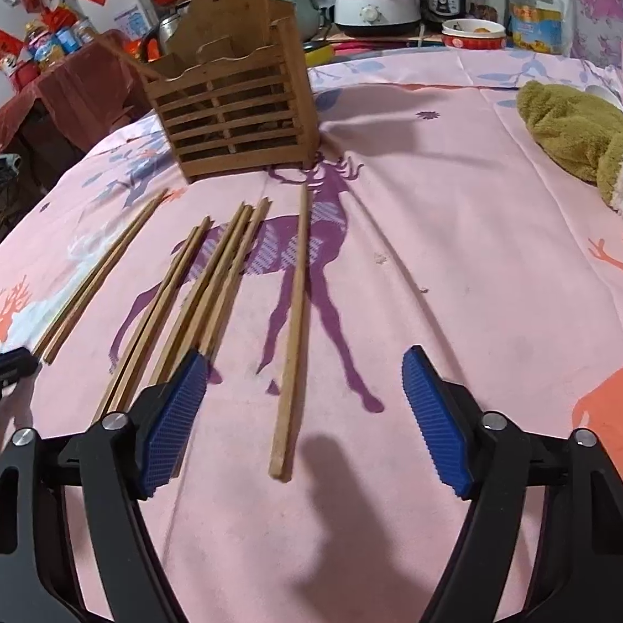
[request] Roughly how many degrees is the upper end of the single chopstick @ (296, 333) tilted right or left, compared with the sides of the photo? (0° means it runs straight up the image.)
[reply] right by 4°
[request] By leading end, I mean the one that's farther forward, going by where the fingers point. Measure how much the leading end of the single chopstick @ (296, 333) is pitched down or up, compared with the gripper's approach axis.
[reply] up by 33°
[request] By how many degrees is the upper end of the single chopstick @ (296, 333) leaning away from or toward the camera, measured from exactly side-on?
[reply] away by 38°
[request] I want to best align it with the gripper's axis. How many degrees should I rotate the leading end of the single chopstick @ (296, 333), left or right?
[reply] turn it left by 3°
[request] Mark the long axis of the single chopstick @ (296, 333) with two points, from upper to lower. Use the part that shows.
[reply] (308, 182) and (285, 482)
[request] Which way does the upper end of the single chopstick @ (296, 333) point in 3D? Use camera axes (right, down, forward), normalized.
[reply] x=0.04, y=-0.83, z=0.56
